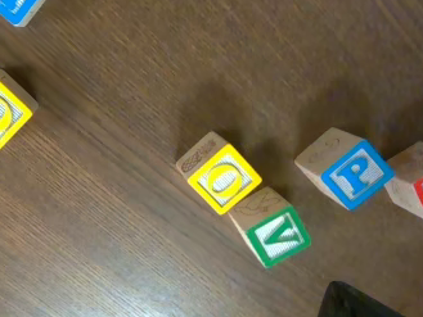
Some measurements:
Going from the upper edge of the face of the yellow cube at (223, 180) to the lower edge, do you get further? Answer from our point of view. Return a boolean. True
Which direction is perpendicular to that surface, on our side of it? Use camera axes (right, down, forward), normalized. (0.27, 0.28, -0.92)
